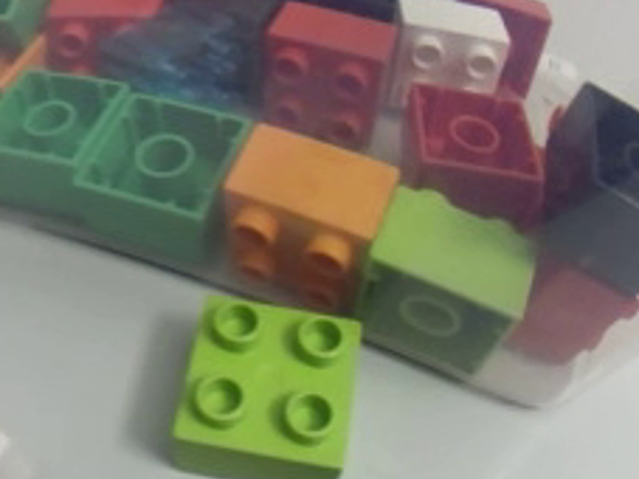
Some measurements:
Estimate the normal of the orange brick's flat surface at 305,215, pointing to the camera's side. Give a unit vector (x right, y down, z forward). (-0.33, 0.74, -0.59)
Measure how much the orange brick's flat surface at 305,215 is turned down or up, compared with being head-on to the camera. down by 50 deg
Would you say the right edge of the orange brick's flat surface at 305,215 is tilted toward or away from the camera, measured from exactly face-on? toward the camera
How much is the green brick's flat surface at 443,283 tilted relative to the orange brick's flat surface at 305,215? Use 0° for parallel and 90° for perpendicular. 2 deg
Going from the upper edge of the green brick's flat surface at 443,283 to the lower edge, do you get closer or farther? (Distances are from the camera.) farther
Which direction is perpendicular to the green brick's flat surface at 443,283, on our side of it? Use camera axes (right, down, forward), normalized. (-0.32, 0.72, -0.61)
